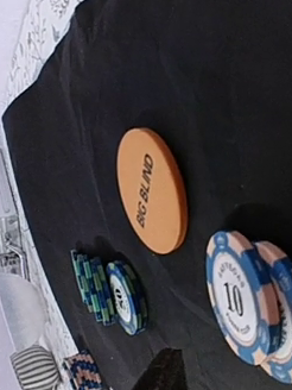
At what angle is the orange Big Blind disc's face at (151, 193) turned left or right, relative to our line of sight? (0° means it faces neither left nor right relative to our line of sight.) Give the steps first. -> Normal (right, down, forward): (-0.87, 0.23, -0.43)
Result: left by 63°
